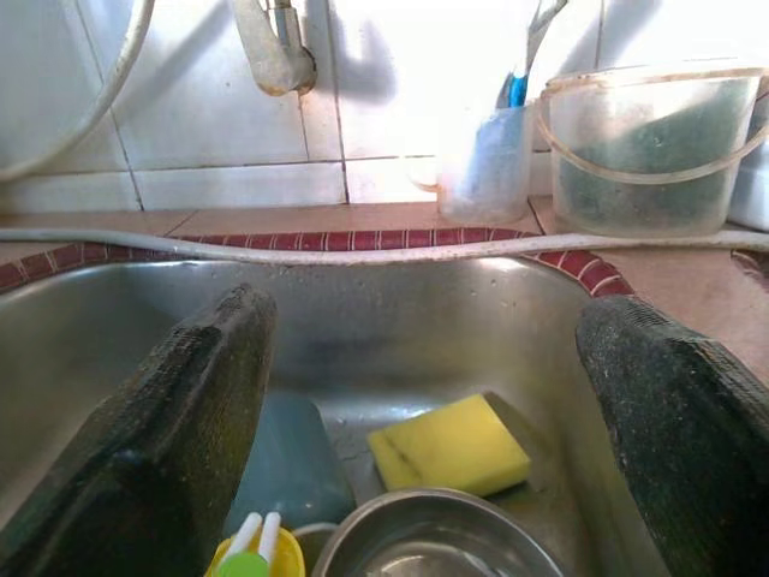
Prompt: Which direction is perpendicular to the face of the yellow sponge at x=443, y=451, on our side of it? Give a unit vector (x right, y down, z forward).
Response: (-0.12, -0.78, -0.61)

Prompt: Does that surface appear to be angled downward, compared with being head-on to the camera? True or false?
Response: False.

